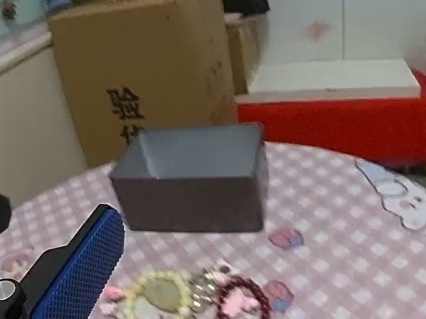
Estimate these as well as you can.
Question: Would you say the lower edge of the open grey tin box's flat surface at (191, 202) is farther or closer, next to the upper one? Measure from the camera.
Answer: farther

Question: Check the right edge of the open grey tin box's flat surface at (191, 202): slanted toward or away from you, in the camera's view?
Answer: toward

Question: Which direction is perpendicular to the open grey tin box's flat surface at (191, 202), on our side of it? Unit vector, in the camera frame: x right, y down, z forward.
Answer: (-0.18, 0.56, -0.81)

